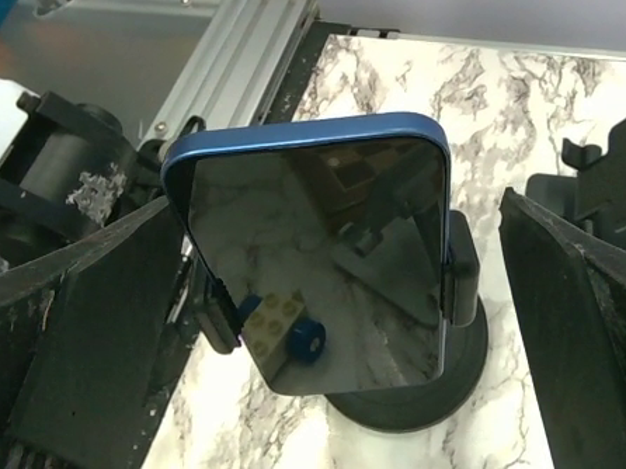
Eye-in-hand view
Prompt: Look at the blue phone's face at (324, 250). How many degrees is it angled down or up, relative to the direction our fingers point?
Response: Up by 7 degrees.

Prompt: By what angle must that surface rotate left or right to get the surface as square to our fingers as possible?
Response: Turn it left by 3 degrees.

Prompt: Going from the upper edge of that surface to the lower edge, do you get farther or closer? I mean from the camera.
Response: Farther.

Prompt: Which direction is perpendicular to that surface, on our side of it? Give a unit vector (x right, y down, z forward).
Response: (-0.01, 0.80, -0.60)

